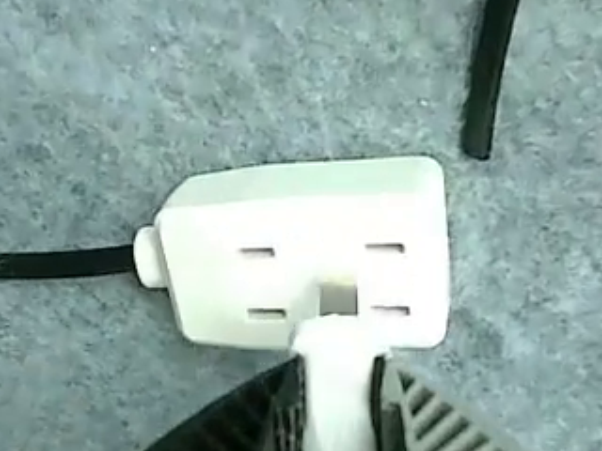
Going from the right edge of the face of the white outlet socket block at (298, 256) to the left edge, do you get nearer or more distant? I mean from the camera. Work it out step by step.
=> Normal (right, down, forward): (-0.27, 0.41, -0.87)
Result: More distant.
